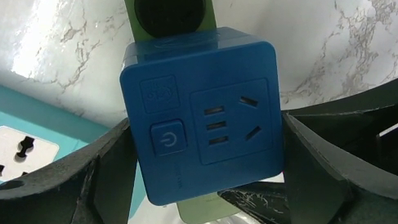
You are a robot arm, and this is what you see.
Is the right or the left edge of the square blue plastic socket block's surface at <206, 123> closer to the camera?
left
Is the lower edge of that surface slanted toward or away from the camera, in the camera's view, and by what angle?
23 degrees away
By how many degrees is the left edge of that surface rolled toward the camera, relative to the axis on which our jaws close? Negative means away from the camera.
12
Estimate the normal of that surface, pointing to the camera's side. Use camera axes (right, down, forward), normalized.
x=0.16, y=0.36, z=-0.92
